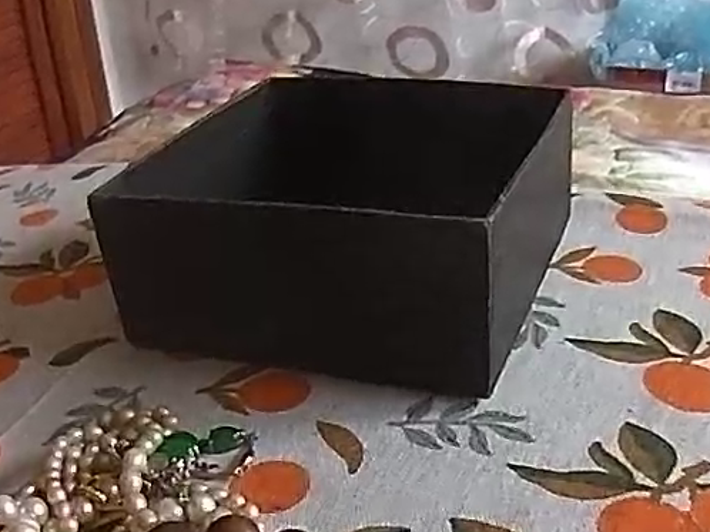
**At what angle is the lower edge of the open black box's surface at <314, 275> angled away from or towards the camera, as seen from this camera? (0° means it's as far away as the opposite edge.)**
31° away

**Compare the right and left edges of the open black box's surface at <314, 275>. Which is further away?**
left

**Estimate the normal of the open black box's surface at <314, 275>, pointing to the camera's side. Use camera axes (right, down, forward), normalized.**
[-0.37, 0.46, -0.81]

